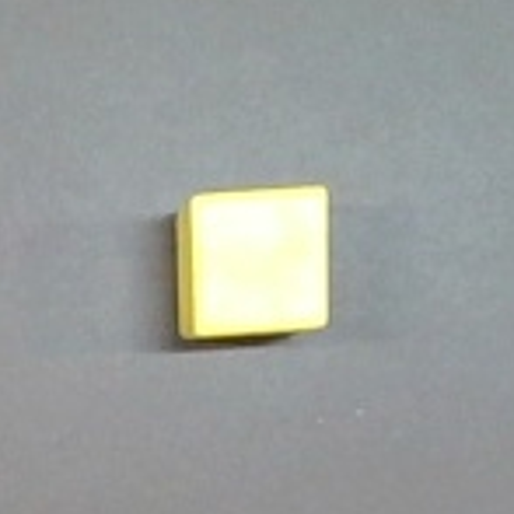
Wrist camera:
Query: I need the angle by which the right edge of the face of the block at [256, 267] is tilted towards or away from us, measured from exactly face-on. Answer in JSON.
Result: {"direction": "away", "degrees": 9}
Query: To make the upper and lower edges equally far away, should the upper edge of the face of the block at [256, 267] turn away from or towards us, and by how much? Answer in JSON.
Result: {"turn": "away", "degrees": 1}
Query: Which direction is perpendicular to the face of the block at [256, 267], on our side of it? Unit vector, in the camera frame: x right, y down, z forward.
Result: x=0.15, y=0.01, z=-0.99
